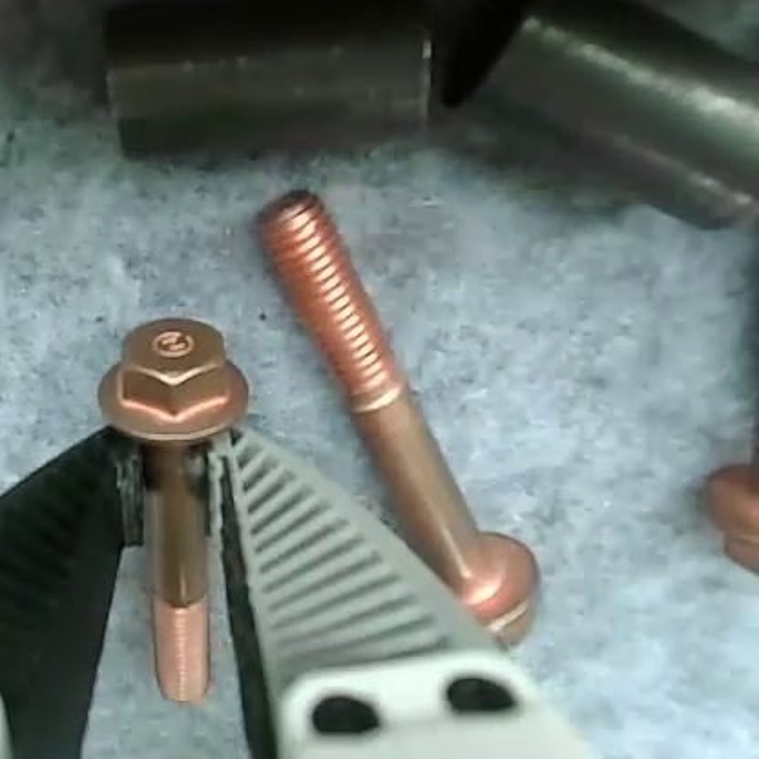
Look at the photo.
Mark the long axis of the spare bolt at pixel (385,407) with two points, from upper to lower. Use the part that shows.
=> (279,197) and (506,645)
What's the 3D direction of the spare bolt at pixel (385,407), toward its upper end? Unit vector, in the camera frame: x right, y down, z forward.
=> x=-0.39, y=-0.81, z=-0.44
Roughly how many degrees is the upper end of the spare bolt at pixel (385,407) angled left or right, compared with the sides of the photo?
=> left by 27 degrees
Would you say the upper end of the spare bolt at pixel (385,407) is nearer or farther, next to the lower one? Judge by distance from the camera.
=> nearer
